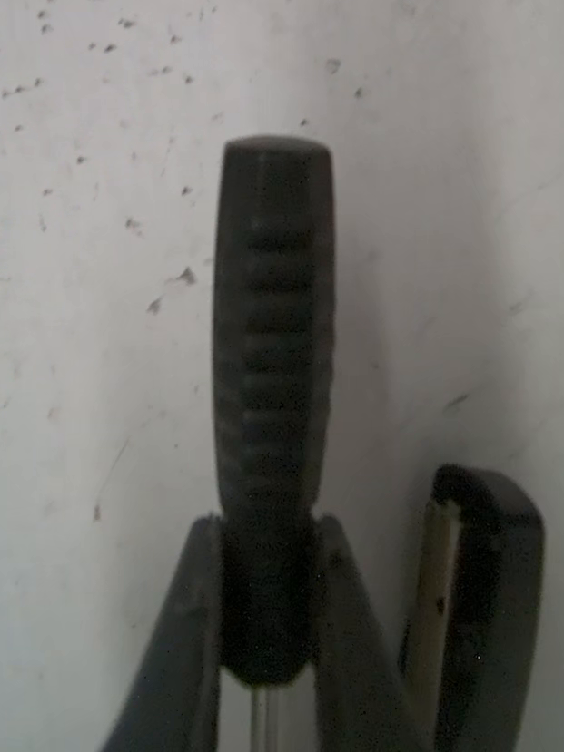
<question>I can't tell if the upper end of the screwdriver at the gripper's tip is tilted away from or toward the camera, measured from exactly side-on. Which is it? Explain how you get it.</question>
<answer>Ends: upper [278, 137]; lower [262, 751]
Axis, lower to upper (right, down, forward): [0.03, -0.90, -0.44]
Result: toward</answer>
